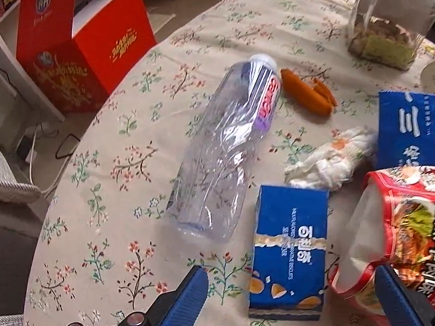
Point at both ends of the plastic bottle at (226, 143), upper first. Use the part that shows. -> (263, 53) and (198, 235)
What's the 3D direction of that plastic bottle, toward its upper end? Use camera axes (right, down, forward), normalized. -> (0.30, -0.90, 0.33)
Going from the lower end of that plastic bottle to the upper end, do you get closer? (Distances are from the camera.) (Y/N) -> N
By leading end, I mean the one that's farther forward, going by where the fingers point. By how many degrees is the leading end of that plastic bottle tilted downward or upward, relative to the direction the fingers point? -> Up by 60 degrees
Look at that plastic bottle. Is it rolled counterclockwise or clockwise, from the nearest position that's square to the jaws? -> CW
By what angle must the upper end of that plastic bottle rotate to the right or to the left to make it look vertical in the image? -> Turn it left by 20 degrees
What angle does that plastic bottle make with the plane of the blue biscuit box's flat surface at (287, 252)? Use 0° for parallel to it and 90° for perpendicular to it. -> 2 degrees
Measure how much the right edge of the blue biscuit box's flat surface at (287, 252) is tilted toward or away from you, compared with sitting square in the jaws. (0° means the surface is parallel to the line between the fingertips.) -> Away by 4 degrees
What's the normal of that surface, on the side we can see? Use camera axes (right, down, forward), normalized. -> (-0.19, -0.42, -0.89)
